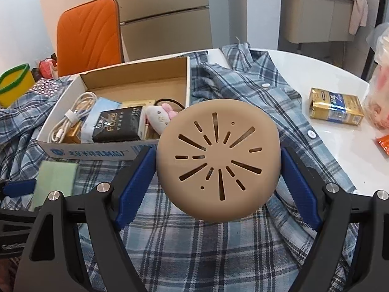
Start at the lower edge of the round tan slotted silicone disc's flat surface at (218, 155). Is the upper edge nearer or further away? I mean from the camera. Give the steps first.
Normal (right, down, forward): (-0.17, -0.30, -0.94)
Result: further away

